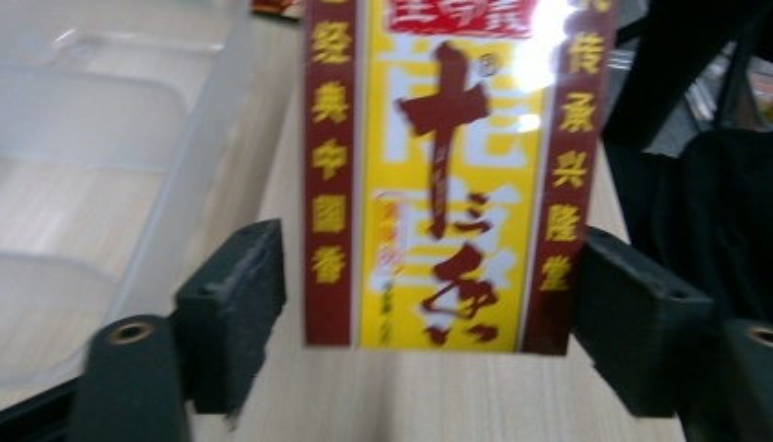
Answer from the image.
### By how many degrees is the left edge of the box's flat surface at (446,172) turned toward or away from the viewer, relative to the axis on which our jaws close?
away by 2 degrees

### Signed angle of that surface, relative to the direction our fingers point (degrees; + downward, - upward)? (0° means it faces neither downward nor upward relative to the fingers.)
-7

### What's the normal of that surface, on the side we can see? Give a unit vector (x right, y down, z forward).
[-0.02, 0.18, -0.98]

